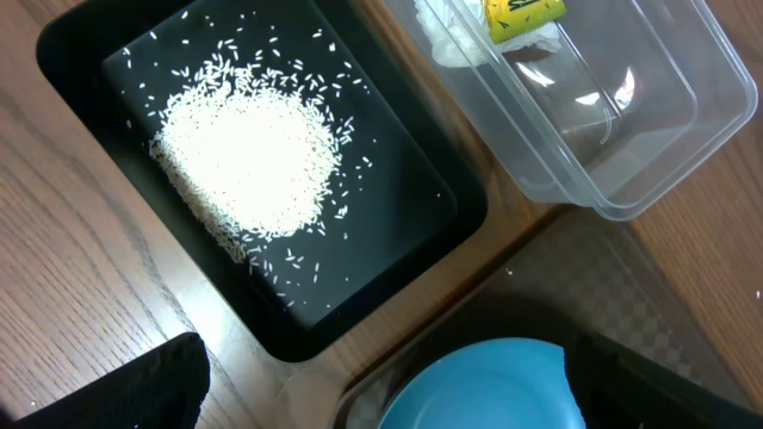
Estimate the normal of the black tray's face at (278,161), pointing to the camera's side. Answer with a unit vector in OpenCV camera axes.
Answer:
[0.14, -0.02, -0.99]
